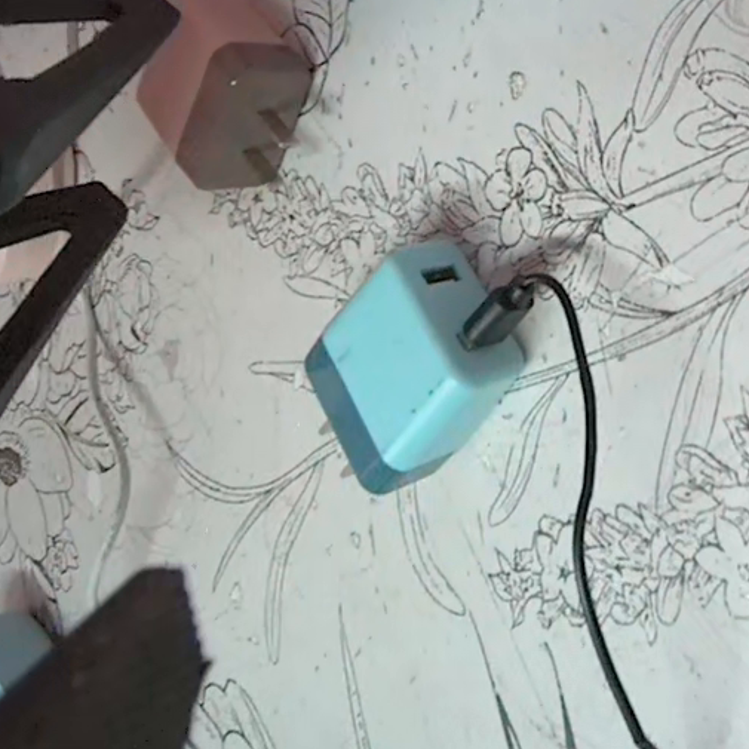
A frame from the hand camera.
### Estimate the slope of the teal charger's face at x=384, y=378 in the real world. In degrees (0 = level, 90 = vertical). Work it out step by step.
Normal (right, down, forward): (-0.72, 0.16, -0.67)
Up: (-0.75, 0.19, -0.64)
Result: 3 deg.

